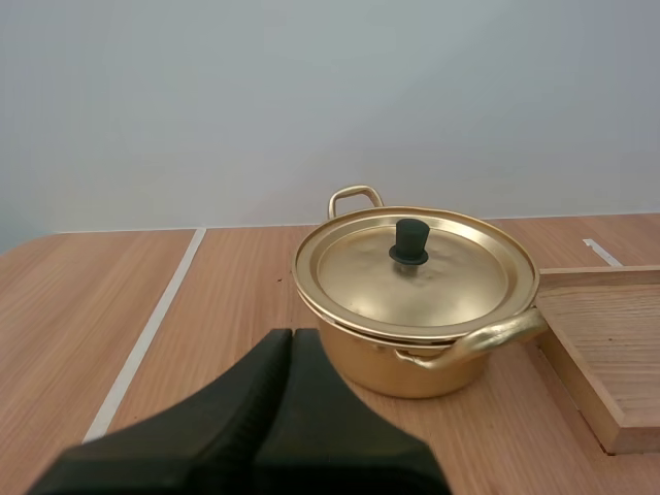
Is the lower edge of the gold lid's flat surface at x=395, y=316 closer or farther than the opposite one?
Closer
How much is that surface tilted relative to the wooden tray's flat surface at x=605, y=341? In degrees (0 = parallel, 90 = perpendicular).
1°
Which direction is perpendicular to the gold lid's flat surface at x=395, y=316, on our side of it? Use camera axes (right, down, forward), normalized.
(-0.05, -0.87, -0.50)
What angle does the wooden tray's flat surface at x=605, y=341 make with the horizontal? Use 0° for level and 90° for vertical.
0°
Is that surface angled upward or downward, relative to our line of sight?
Up
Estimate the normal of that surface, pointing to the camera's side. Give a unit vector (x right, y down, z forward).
(-0.04, -0.86, -0.51)
